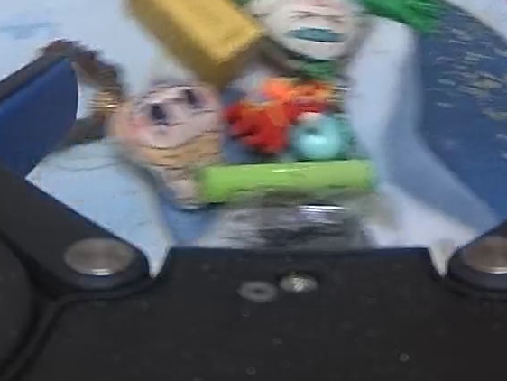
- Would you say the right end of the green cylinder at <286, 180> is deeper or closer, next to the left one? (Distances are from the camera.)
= deeper
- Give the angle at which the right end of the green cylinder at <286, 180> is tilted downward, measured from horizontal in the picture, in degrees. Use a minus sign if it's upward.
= -3
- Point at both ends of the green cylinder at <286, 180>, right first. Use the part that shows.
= <375, 173> and <197, 184>
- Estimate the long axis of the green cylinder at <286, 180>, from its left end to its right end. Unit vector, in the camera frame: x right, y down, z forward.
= x=0.96, y=-0.05, z=0.27
